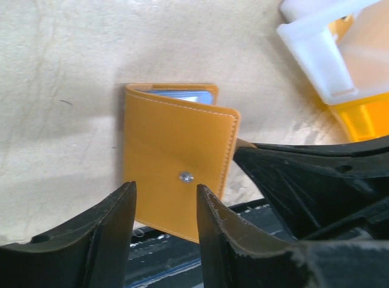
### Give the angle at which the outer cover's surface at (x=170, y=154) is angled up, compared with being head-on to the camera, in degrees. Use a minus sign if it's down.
-21

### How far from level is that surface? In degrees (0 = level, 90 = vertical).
51 degrees

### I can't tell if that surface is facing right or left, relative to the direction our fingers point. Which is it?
left

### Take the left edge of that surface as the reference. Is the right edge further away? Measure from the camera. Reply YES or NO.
NO

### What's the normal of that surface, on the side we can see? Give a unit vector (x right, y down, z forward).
[-0.27, 0.30, -0.92]

